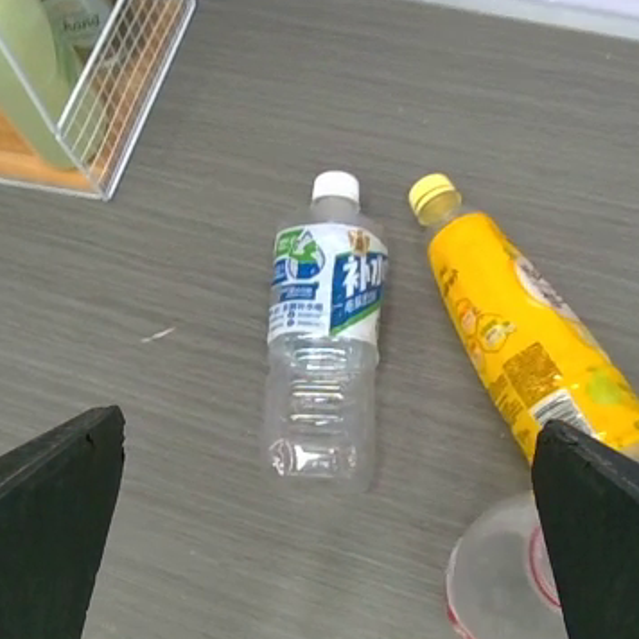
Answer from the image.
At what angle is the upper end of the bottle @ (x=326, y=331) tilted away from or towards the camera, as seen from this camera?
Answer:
20° away from the camera.
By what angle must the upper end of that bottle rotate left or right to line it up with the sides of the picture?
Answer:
Turn it 6° left.
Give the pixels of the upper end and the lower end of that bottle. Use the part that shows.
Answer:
(x=342, y=171) and (x=310, y=490)
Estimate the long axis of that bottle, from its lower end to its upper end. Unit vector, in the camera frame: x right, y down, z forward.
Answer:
[0.10, -0.93, 0.34]
